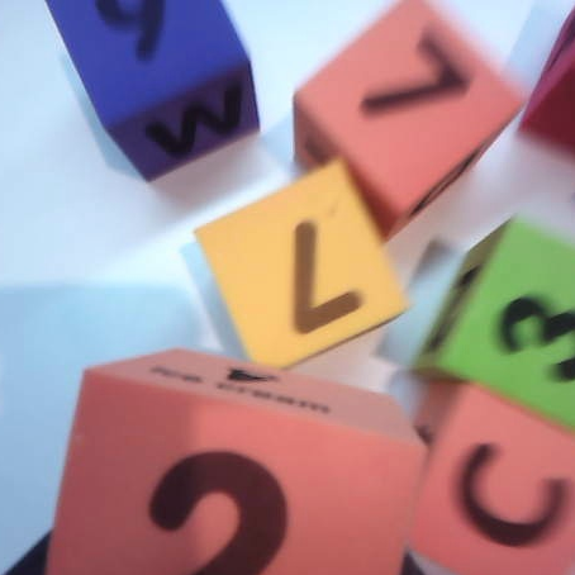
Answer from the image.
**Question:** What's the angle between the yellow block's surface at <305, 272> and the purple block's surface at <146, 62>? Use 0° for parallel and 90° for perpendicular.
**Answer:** 0 degrees

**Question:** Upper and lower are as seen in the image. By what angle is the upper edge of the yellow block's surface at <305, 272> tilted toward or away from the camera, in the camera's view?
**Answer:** away by 8 degrees

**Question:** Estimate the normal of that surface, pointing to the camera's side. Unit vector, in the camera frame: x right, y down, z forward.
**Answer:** (-0.02, -0.11, -0.99)

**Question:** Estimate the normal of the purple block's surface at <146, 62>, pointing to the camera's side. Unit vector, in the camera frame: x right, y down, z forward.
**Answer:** (-0.02, -0.12, -0.99)

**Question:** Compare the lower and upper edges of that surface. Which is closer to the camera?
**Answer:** lower

